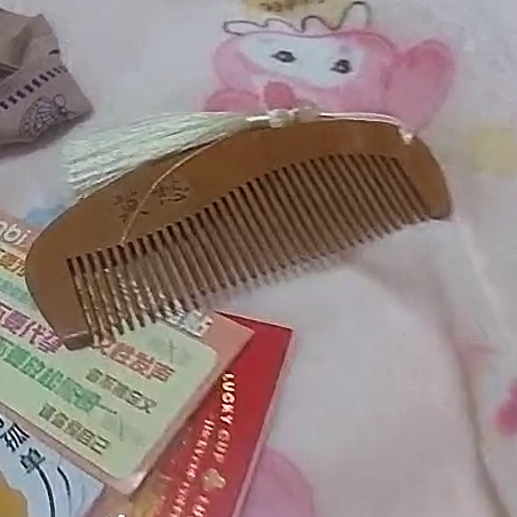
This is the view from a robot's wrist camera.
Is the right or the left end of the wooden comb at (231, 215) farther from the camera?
Right

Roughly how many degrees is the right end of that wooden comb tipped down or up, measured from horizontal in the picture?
20° up

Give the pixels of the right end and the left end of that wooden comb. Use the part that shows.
(433, 146) and (30, 291)

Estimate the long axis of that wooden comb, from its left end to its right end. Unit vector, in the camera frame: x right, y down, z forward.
[0.93, -0.34, 0.15]

